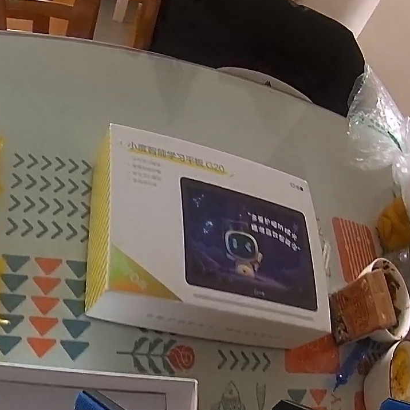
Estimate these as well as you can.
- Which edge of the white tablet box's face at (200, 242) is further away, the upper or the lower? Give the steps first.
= Normal (right, down, forward): (0.45, -0.51, -0.73)
Result: the upper edge
